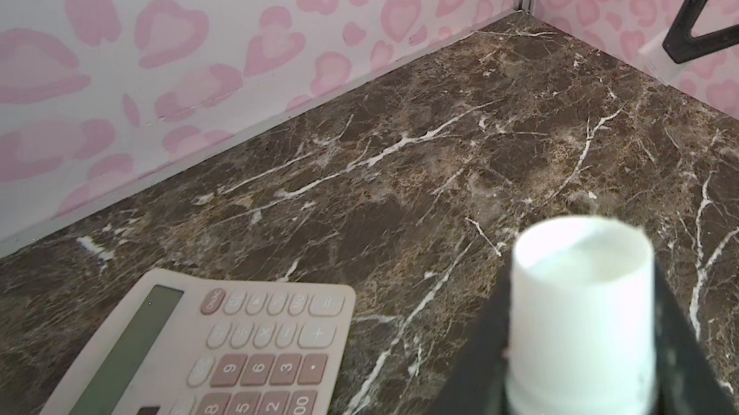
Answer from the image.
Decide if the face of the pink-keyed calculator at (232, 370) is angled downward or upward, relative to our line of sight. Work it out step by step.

Normal (right, down, forward): (0.03, -0.62, -0.78)
Result: Up

